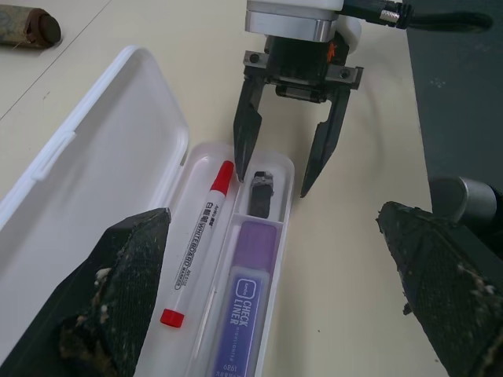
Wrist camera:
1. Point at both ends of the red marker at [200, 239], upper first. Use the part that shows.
[229, 161] and [168, 325]
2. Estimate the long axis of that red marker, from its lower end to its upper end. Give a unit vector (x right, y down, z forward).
(0.25, -0.83, 0.50)
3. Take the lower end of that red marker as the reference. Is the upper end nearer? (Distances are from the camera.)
No.
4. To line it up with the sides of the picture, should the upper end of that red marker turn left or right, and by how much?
Turn it 20 degrees left.
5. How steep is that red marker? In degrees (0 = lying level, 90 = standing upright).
2 degrees.
